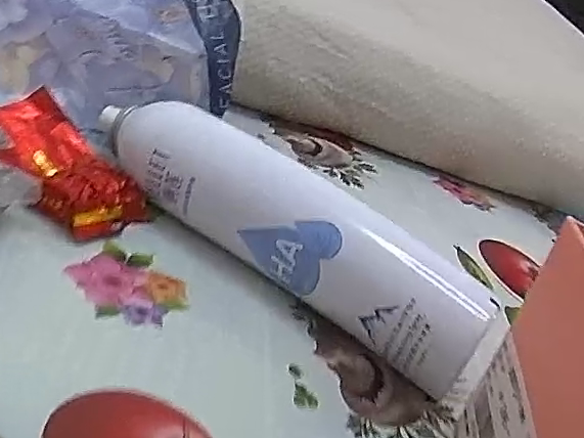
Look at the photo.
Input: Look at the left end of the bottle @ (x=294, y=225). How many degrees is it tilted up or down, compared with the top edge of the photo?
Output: 34 deg up
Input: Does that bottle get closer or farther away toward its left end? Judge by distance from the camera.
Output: farther away
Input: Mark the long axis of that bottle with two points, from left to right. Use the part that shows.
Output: (x=104, y=109) and (x=469, y=359)
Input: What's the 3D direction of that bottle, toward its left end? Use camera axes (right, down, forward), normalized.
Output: (-0.80, -0.52, 0.29)
